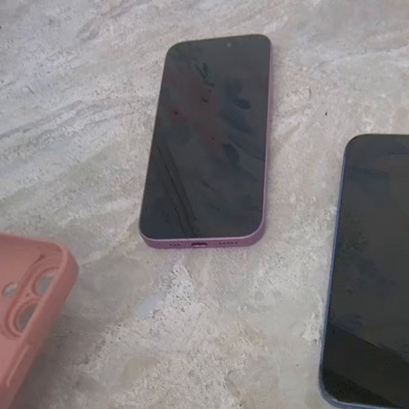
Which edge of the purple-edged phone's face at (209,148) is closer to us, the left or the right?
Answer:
right
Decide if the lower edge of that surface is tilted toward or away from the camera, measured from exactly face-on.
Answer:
toward
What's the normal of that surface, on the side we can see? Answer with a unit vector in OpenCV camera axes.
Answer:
x=-0.22, y=-0.64, z=-0.74
